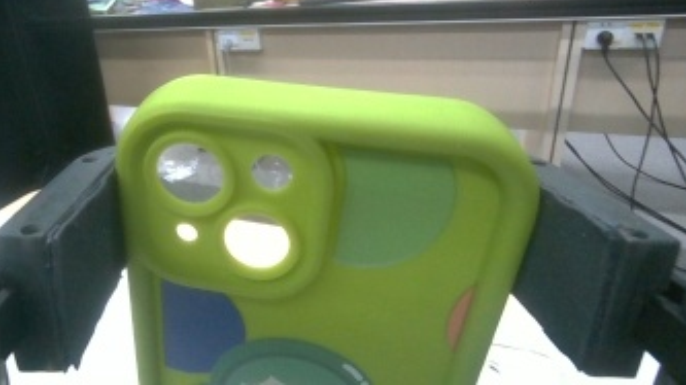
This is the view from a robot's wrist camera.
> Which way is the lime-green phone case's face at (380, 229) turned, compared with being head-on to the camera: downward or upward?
Downward.
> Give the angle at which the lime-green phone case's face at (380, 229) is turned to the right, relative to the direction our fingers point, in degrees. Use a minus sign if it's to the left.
-8
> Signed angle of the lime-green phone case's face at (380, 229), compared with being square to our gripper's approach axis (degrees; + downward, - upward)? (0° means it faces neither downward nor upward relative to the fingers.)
6
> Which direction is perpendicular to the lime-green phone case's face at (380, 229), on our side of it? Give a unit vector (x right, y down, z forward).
[0.01, 0.49, -0.87]
